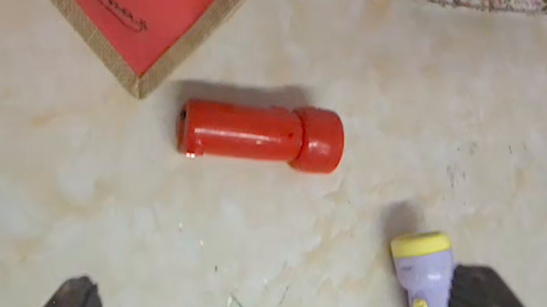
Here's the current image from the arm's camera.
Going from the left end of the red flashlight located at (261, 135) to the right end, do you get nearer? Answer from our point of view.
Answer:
No
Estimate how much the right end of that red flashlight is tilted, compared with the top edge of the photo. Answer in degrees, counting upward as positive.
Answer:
-8
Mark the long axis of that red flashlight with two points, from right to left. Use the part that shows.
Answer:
(343, 146) and (179, 124)
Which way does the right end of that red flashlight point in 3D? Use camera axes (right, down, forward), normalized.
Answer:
(0.90, 0.10, 0.42)
